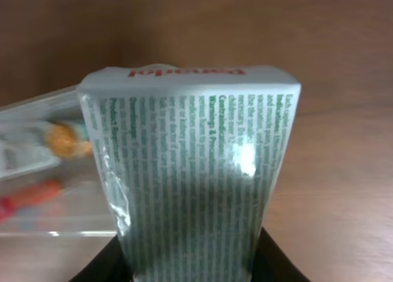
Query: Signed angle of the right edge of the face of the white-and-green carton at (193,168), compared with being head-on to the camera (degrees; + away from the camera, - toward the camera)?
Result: 3
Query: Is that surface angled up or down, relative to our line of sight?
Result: down
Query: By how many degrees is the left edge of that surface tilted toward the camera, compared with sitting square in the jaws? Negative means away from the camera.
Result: 0
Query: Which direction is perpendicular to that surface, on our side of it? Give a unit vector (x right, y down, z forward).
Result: x=0.06, y=0.38, z=-0.92
